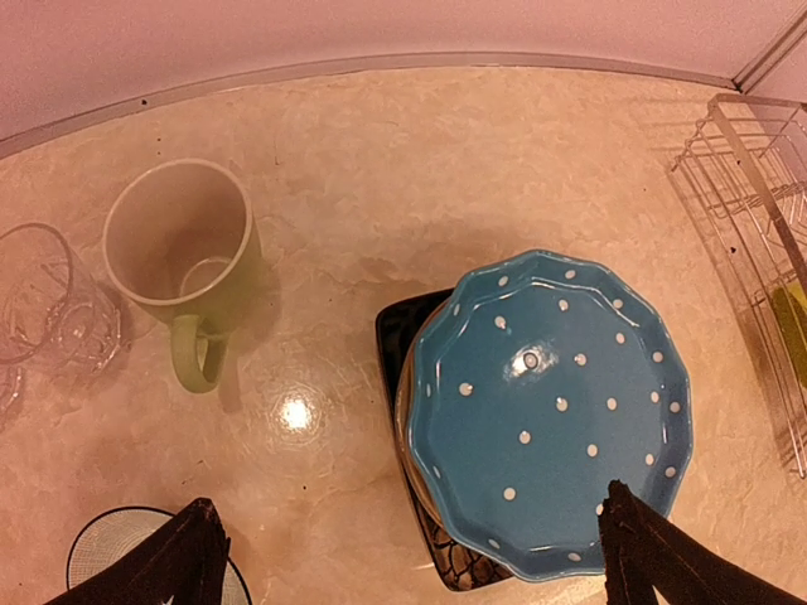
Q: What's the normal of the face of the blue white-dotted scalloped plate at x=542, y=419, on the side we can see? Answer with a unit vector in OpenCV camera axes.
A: x=0.21, y=-0.35, z=-0.91
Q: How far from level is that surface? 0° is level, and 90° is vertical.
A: 3 deg
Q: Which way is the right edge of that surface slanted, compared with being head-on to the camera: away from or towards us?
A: away
